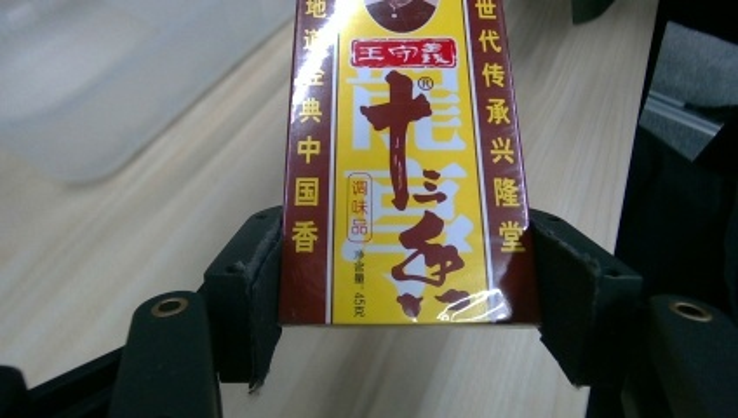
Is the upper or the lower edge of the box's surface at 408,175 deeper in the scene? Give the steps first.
Normal (right, down, forward): [-0.01, -0.28, -0.96]
Result: The upper edge
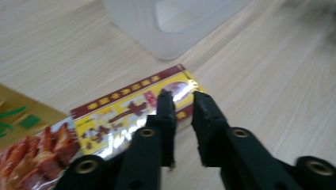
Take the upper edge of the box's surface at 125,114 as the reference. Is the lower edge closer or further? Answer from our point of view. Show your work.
Normal (right, down, forward): [0.05, -0.51, -0.86]
Result: Closer
